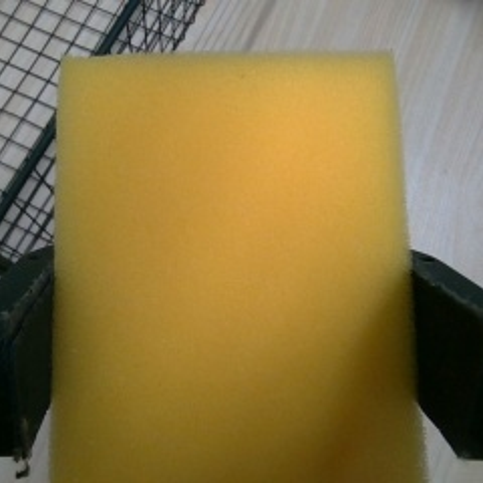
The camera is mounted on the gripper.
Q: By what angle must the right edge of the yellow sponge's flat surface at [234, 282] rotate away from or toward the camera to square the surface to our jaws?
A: 0 deg.
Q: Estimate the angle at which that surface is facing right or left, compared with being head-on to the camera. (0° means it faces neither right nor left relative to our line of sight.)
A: Right by 7 deg.
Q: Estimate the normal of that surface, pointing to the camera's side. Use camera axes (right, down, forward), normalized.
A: [0.13, -0.08, -0.99]
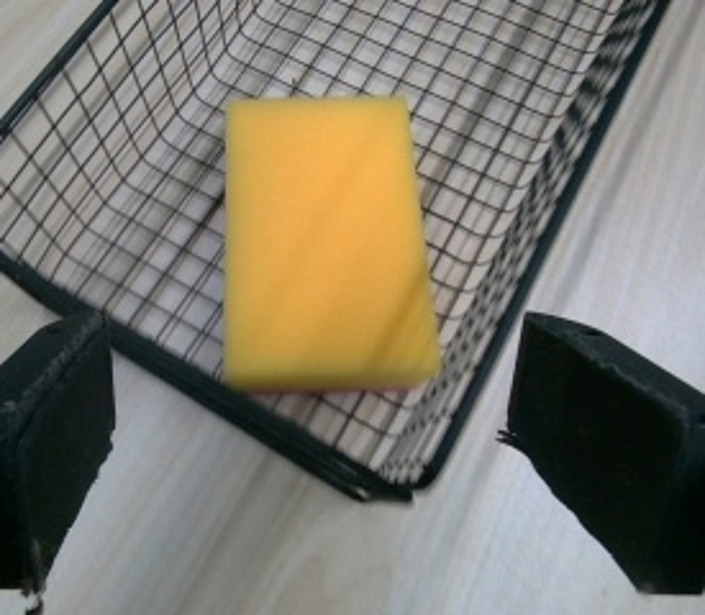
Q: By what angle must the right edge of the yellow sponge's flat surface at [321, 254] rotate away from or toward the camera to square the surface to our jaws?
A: Turn it away from the camera by 2 deg.
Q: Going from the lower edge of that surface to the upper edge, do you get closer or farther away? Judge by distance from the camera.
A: Farther away.
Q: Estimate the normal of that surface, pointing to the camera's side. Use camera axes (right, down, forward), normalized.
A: [0.12, -0.31, -0.94]
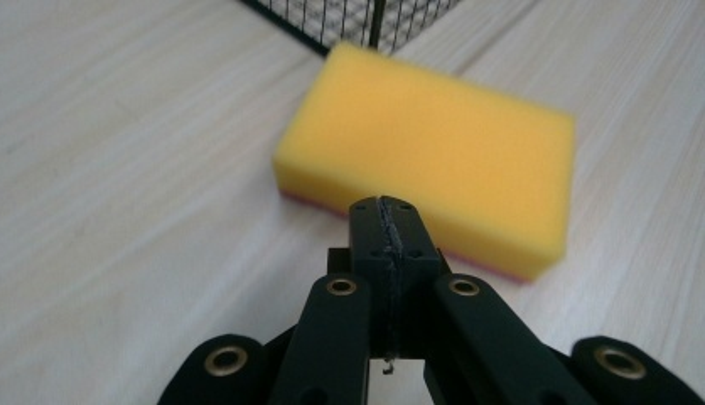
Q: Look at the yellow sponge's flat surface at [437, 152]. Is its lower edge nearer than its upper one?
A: Yes.
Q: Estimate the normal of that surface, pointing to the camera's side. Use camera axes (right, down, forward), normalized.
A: [0.07, -0.45, -0.89]
